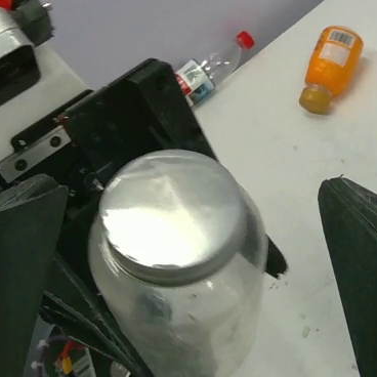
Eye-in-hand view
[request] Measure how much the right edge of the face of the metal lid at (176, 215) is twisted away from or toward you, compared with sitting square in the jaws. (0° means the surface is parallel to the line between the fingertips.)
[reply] 5 degrees toward
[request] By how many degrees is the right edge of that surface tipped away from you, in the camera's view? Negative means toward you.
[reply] -9
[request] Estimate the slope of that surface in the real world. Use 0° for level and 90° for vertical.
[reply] 23 degrees
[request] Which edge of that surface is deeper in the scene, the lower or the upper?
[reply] Upper
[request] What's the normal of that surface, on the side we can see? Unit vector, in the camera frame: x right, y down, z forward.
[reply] x=-0.11, y=-0.55, z=-0.83
